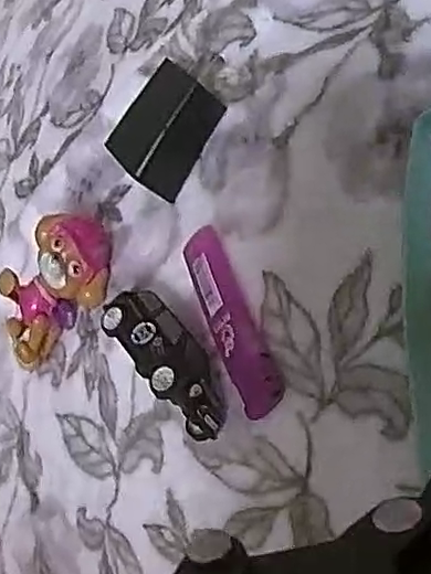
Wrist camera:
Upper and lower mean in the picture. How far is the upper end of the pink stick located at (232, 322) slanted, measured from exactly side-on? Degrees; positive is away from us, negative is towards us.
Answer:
34
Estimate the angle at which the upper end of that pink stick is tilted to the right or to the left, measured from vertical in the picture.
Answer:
To the left by 22 deg
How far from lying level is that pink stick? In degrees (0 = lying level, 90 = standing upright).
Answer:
0 deg
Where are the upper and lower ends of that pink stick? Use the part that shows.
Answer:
(197, 229) and (273, 413)
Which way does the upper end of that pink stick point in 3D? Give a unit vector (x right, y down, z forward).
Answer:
x=-0.31, y=-0.75, z=0.59
